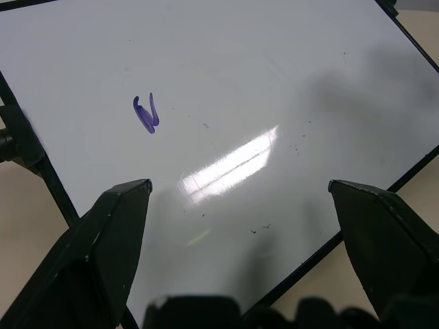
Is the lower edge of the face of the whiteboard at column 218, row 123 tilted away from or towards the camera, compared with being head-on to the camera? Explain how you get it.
Normal (right, down, forward): (0.24, -0.35, -0.91)
Result: Towards
